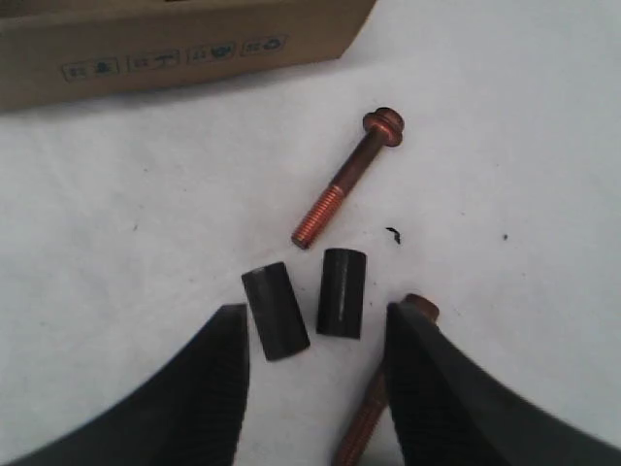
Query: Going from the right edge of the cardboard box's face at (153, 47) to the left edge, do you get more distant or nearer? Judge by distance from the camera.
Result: Nearer
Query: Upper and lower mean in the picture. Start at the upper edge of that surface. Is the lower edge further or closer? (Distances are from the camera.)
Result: Further
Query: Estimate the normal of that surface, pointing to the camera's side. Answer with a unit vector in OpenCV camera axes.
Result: x=0.31, y=0.95, z=-0.09
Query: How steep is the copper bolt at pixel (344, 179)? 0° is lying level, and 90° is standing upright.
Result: 2 degrees
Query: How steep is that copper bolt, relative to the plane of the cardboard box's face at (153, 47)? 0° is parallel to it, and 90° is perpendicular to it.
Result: 35 degrees
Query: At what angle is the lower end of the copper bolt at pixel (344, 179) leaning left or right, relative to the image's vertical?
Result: 36 degrees left
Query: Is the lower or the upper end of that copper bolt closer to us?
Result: Lower
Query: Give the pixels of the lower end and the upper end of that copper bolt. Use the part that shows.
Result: (296, 245) and (395, 111)
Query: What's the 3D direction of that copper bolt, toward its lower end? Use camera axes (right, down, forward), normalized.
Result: x=-0.56, y=0.77, z=-0.31
